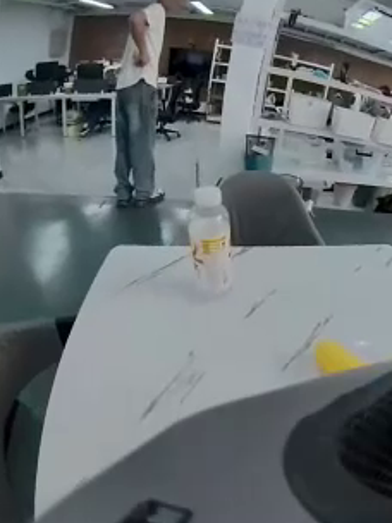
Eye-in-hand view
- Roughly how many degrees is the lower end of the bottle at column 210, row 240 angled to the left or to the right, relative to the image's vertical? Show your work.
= Ends: lower column 217, row 293; upper column 208, row 186
Result: 5 deg to the right
